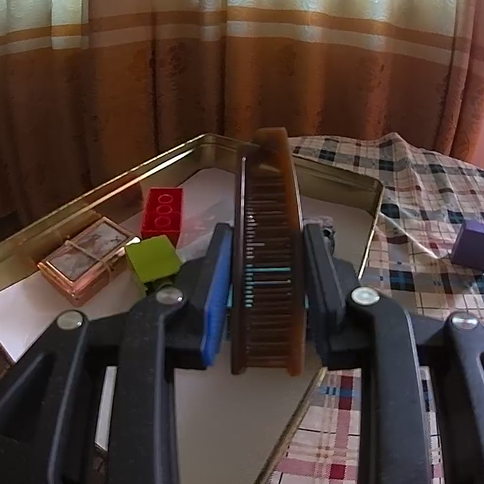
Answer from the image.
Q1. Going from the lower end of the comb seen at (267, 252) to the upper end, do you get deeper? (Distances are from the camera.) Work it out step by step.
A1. Ends: upper (265, 127); lower (269, 375)
Axis, lower to upper (right, down, forward): (0.03, -0.92, 0.40)
Result: Yes

